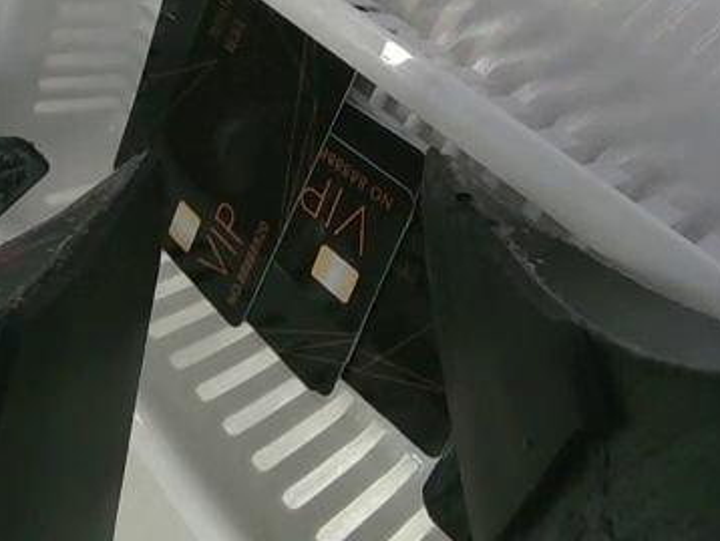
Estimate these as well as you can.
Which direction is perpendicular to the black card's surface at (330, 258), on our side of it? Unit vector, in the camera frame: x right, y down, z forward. (-0.62, 0.29, -0.73)
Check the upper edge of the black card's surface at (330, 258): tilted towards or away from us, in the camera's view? Towards.
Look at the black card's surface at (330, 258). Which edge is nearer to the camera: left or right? Right.
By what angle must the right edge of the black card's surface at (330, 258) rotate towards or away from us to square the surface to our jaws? Turn it away from us by 42°.
